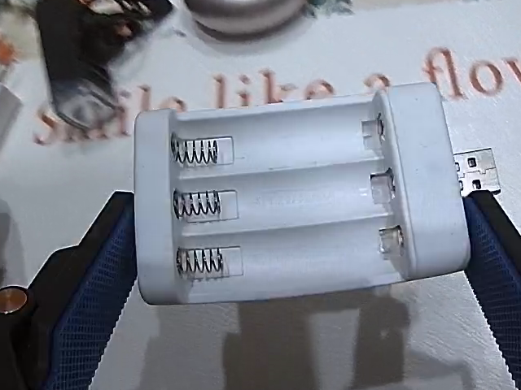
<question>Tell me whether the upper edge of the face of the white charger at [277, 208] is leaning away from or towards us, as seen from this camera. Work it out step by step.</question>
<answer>Normal (right, down, forward): [-0.07, -0.27, -0.96]
Result: Away from us.</answer>
